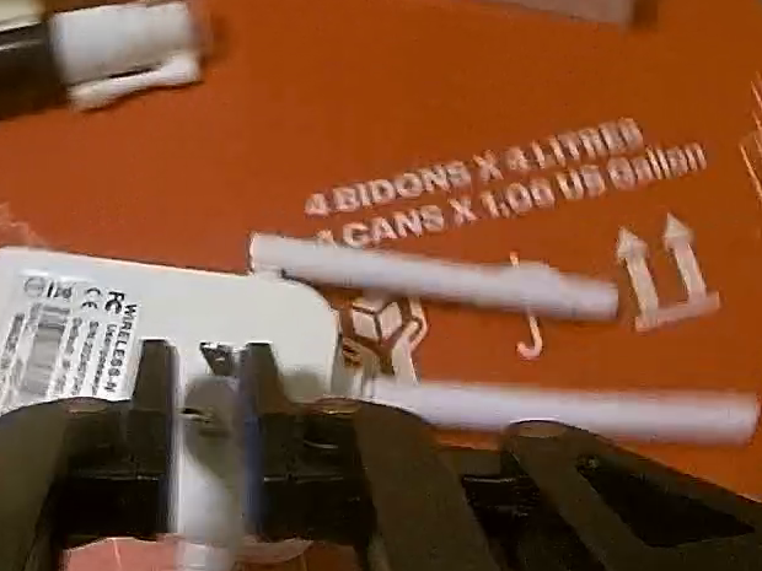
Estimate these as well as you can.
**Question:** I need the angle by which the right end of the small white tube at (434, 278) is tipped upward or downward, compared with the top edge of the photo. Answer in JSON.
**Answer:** {"direction": "down", "degrees": 8}

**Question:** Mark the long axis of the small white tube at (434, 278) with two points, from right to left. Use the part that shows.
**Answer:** (619, 302) and (248, 251)

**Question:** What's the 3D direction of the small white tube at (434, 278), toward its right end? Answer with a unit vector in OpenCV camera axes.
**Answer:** x=0.99, y=0.15, z=-0.04

